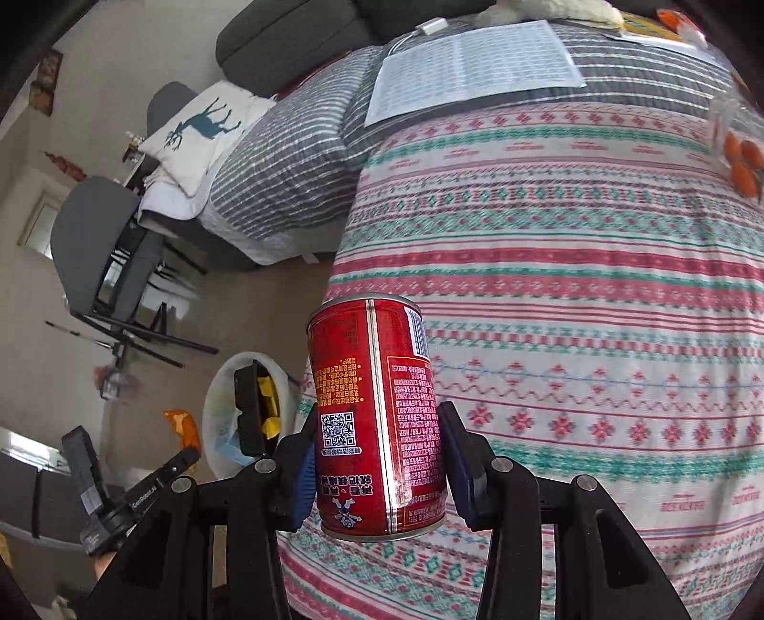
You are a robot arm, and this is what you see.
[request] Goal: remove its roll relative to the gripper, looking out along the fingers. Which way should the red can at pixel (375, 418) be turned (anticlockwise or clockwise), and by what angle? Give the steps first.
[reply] Ends: upper (366, 294); lower (385, 540)
Axis, lower to upper (right, down, forward): (-0.08, -0.92, 0.39)
Fingers: (0.01, -0.17, 0.99)
Result: Turn it 6° clockwise
